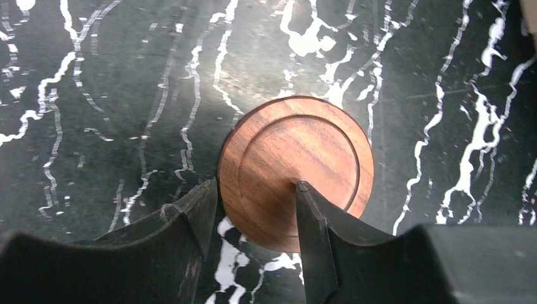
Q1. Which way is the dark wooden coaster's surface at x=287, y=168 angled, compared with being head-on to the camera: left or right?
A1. Right.

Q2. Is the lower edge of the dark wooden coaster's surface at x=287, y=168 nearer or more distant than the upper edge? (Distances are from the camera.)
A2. More distant.

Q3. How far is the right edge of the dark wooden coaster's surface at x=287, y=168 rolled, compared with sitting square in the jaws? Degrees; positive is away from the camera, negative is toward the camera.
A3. 8

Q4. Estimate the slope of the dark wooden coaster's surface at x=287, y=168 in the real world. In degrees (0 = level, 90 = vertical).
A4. 1°.

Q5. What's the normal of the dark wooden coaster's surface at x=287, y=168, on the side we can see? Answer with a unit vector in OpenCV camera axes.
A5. [0.15, 0.12, -0.98]

